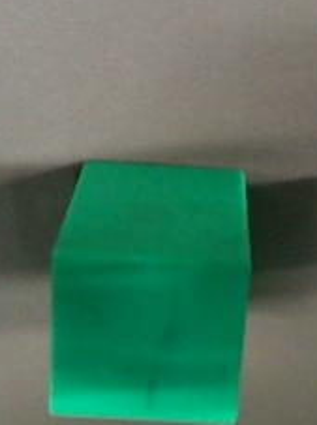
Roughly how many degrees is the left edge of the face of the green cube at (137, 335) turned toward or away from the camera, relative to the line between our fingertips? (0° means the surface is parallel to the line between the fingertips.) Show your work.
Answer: Normal (right, down, forward): (-0.08, 0.43, -0.90)
Line between the fingertips: (0.99, 0.00, -0.10)
Result: 0°.
